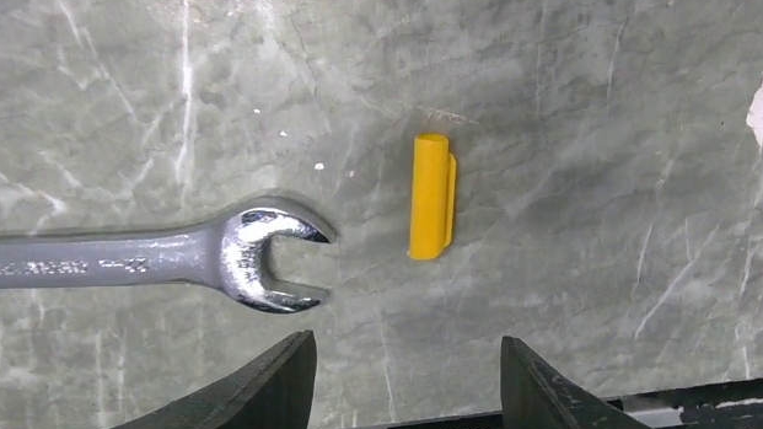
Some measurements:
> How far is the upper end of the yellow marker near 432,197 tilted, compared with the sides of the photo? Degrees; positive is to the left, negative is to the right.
-2
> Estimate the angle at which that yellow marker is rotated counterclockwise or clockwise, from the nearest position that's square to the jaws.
Clockwise by 1°.
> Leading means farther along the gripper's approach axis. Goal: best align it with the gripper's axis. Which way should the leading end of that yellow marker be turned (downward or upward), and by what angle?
Turn it downward by 65°.
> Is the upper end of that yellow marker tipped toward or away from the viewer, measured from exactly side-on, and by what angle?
Toward the viewer by 17°.
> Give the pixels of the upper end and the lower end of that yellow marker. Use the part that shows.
434,134 and 430,259
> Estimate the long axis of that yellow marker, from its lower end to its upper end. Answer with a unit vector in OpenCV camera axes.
(-0.01, -0.95, -0.32)
